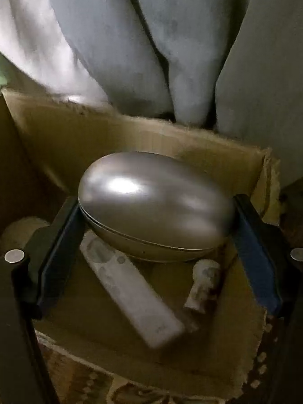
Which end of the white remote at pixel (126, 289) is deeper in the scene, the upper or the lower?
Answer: upper
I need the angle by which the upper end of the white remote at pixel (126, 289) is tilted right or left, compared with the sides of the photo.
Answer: left by 39 deg
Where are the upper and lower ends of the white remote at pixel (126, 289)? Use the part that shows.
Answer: (84, 232) and (172, 341)
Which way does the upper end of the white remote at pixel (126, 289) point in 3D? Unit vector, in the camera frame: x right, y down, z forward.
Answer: [-0.62, -0.64, 0.45]
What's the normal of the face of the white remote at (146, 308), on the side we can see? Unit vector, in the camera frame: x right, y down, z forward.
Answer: [-0.12, -0.54, -0.83]
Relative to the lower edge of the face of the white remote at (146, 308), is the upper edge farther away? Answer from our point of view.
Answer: yes
